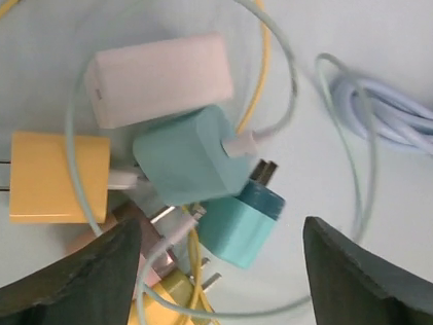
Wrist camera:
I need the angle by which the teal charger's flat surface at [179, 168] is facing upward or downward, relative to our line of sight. Downward by 28 degrees.
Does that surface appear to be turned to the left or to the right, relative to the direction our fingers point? To the left.
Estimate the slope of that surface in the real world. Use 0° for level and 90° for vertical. 45 degrees.
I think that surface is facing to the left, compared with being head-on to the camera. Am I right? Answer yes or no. Yes.
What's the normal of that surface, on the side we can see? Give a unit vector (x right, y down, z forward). (-0.29, 0.42, -0.86)
